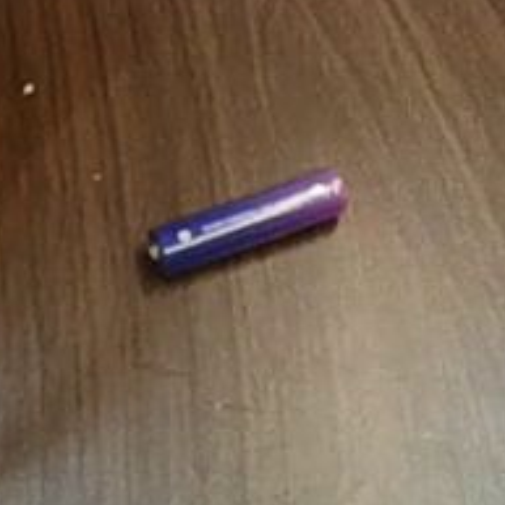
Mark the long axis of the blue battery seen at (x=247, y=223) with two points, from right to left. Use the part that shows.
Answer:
(x=345, y=189) and (x=148, y=255)
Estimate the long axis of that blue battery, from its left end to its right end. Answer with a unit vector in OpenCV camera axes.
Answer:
(0.92, -0.28, 0.29)
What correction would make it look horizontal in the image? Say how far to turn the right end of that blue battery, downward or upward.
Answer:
turn it 18 deg down
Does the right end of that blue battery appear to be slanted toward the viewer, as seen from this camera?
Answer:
nope
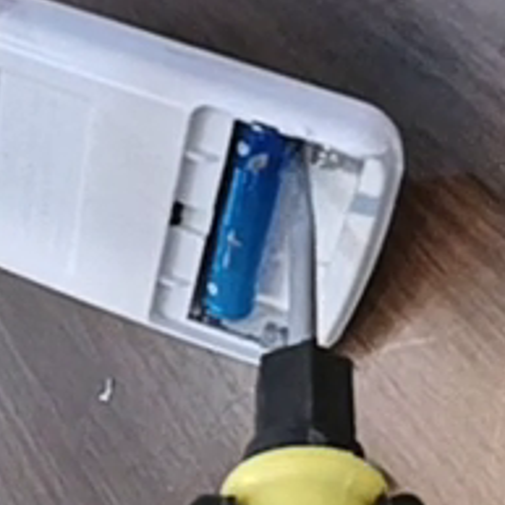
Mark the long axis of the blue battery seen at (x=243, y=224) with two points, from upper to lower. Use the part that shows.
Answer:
(x=265, y=127) and (x=221, y=321)
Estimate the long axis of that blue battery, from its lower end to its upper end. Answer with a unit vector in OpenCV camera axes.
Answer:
(0.18, -0.78, -0.60)
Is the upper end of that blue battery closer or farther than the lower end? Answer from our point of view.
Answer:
closer
